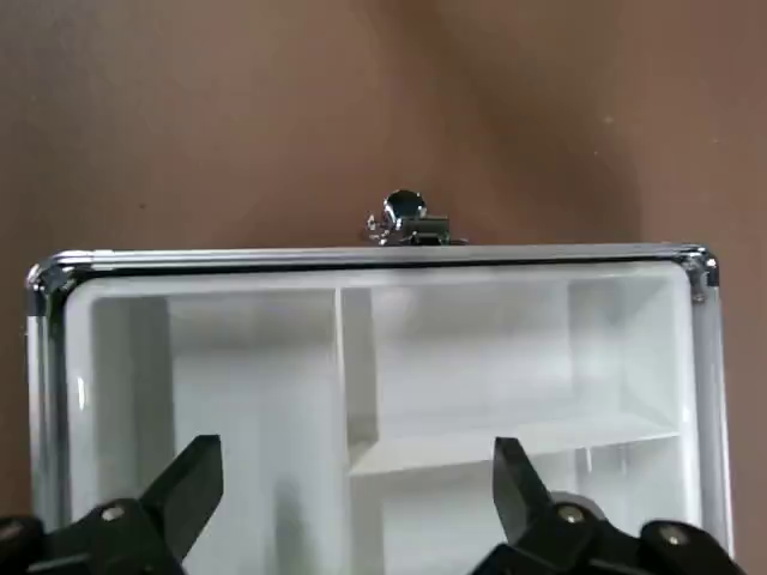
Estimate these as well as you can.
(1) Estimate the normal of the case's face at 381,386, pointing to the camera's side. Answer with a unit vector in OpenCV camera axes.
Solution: (0.15, -0.02, -0.99)
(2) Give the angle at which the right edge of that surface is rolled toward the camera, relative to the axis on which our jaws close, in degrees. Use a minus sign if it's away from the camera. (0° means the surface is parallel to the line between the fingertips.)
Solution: -10
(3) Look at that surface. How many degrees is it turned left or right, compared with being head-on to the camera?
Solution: right by 9 degrees
